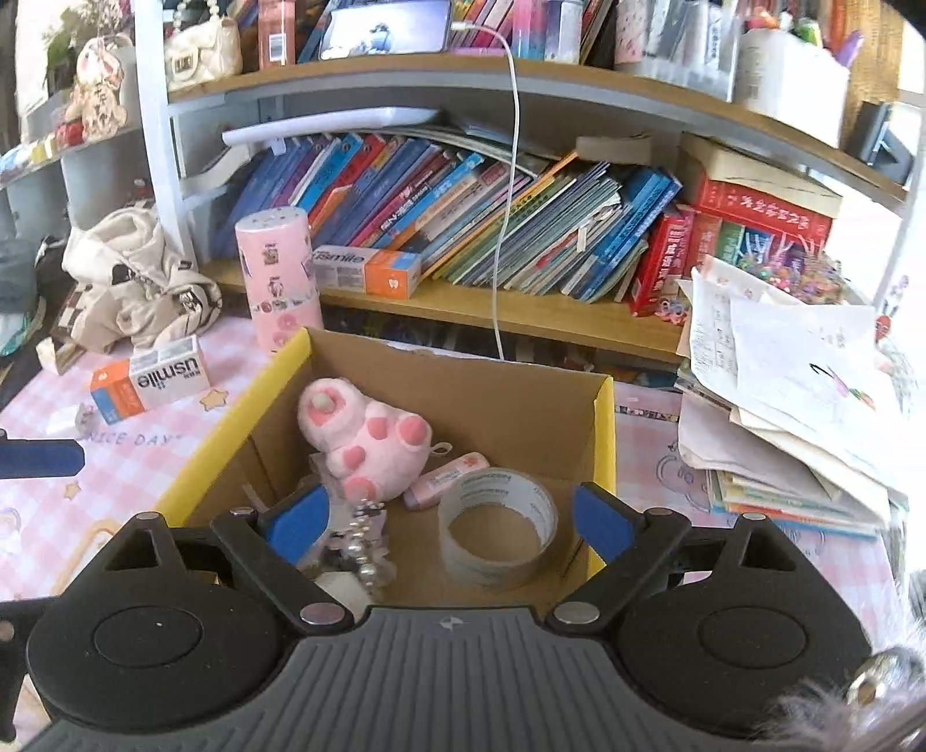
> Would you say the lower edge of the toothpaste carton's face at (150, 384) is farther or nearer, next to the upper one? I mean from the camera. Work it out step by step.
Normal (right, down, forward): [0.53, 0.52, -0.67]
Result: farther
